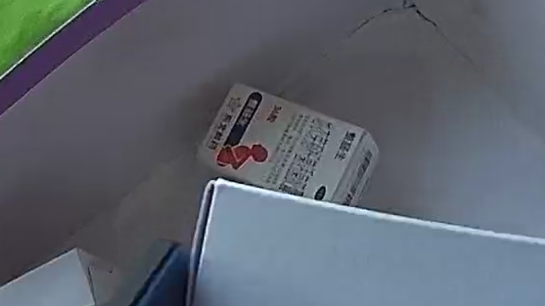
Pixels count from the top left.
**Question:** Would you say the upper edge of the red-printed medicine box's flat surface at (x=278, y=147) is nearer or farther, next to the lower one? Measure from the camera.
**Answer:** farther

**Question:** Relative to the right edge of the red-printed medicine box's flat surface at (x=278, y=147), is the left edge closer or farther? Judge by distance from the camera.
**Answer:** farther

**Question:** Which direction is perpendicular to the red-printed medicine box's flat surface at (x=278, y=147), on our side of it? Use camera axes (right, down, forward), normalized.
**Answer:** [-0.29, -0.34, -0.89]

